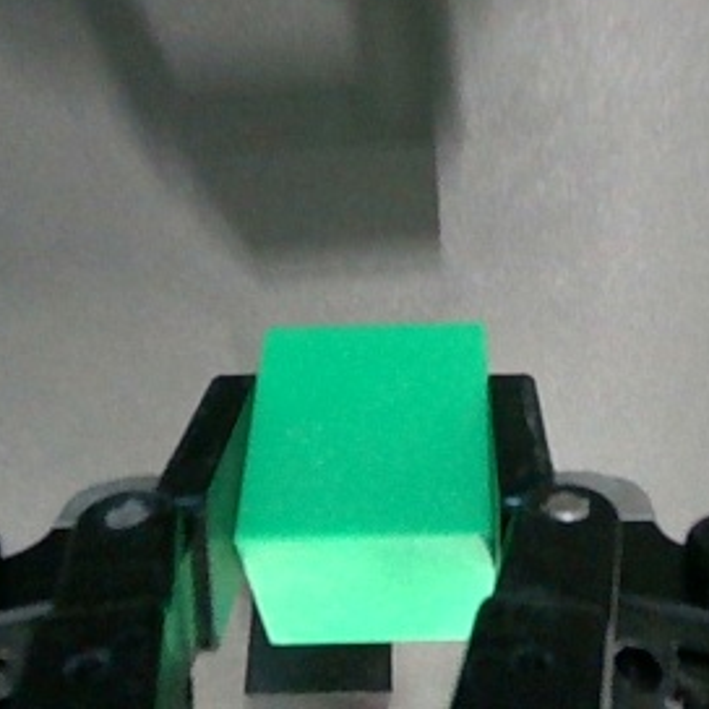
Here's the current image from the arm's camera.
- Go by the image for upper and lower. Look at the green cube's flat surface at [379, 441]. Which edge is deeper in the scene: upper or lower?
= The upper edge
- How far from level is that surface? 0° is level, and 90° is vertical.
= 86 degrees
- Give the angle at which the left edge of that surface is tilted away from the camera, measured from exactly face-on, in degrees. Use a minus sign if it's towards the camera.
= 2
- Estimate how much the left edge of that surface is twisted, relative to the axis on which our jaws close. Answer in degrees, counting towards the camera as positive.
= 1
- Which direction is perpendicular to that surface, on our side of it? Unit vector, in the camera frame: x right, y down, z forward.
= (-0.05, -0.64, -0.77)
